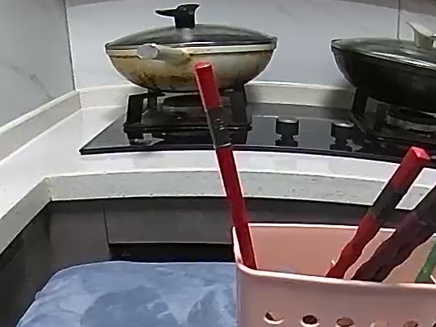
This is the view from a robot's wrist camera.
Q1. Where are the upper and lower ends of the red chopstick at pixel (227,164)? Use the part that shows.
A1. (200,61) and (251,269)

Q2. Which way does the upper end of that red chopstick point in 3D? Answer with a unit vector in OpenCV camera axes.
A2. [-0.21, -0.90, -0.39]

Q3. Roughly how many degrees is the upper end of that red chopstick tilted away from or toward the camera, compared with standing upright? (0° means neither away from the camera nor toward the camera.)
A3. 6° toward.

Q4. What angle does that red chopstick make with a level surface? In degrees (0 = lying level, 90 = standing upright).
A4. 77°.

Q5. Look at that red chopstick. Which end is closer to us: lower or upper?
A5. Upper.

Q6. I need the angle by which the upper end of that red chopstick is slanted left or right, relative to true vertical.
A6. 11° left.

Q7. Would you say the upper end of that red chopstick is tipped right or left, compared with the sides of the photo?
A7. Left.

